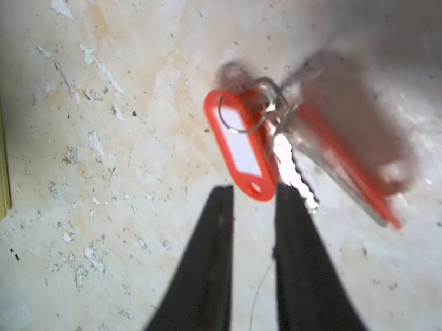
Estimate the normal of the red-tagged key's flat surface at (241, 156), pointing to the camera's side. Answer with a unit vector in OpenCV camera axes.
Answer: x=-0.49, y=0.65, z=-0.58
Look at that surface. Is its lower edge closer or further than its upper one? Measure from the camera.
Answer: further
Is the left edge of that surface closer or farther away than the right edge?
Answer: farther away
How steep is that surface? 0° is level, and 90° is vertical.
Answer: 8°
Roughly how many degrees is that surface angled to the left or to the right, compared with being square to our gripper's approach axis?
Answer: left by 26°
